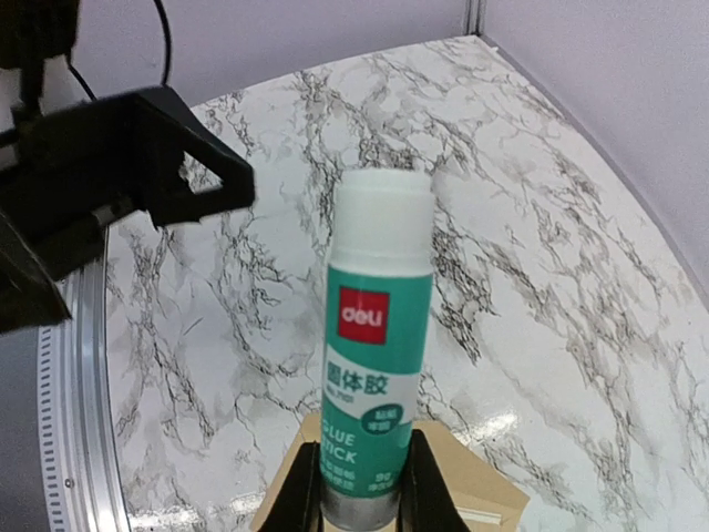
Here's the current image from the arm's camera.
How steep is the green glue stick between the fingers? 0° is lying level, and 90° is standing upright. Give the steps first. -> Ends: upper x=386, y=169; lower x=353, y=530
Axis, lower to upper (right, down, forward): [0.06, -0.98, -0.18]
Up: [-0.08, -0.49, -0.87]
Result: 39 deg
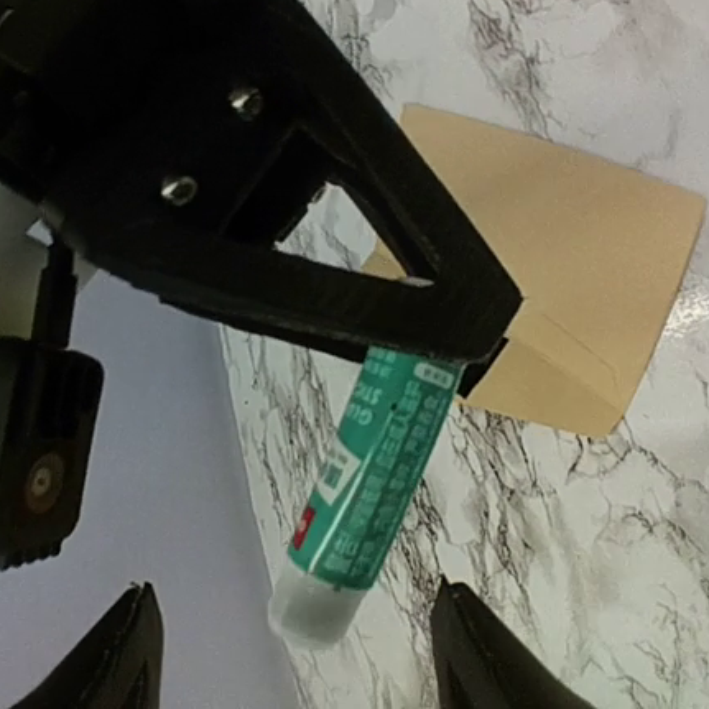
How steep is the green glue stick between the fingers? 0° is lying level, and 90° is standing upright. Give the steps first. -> Ends: upper x=420, y=349; lower x=293, y=644
Axis, lower to upper (right, down, forward): [0.36, -0.93, 0.01]
Up: [-0.81, 0.12, -0.57]
Result: 24 deg
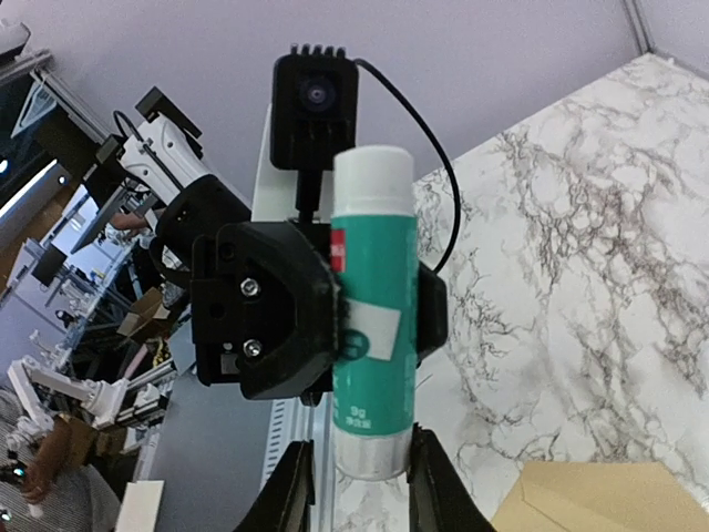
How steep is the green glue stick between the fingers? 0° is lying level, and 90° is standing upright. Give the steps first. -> Ends: upper x=368, y=146; lower x=380, y=480
Axis, lower to upper (right, down, forward): [-0.04, -1.00, -0.03]
Up: [-0.59, -0.61, -0.54]
Result: 40 deg
